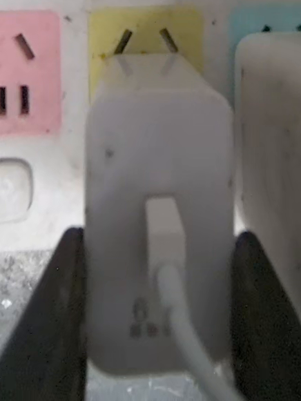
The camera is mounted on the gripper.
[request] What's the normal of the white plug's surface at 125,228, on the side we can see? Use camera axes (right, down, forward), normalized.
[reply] [0.06, 0.35, -0.94]
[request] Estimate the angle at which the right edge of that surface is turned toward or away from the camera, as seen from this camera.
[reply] Away by 1 degree.
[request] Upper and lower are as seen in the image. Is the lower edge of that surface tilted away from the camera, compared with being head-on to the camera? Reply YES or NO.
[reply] YES
